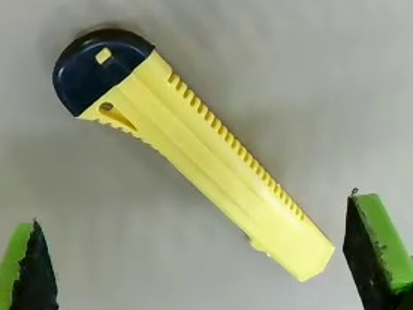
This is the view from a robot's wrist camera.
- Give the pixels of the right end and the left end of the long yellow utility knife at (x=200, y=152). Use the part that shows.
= (x=324, y=267) and (x=78, y=35)
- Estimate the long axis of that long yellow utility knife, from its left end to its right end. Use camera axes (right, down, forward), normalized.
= x=0.64, y=0.61, z=0.46
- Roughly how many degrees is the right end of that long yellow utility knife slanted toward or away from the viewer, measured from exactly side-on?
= 30° away from the viewer
